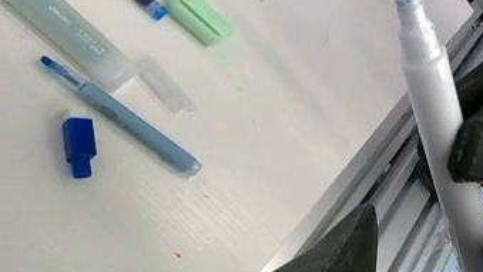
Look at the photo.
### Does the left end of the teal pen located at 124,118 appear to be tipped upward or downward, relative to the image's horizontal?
up

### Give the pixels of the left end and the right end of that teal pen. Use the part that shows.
41,57 and 197,172

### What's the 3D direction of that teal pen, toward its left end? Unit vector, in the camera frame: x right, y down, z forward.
x=-0.75, y=-0.64, z=-0.15

